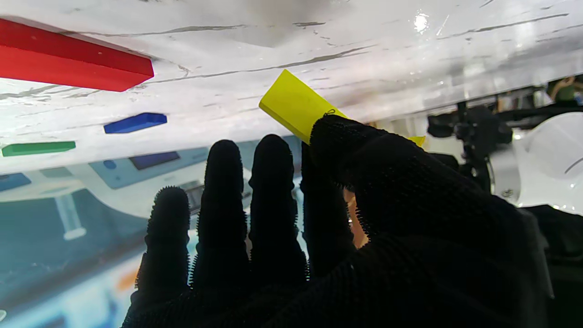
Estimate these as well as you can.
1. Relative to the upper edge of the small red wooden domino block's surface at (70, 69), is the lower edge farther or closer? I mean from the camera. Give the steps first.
Normal (right, down, forward): x=0.22, y=0.97, z=0.05
Result: farther
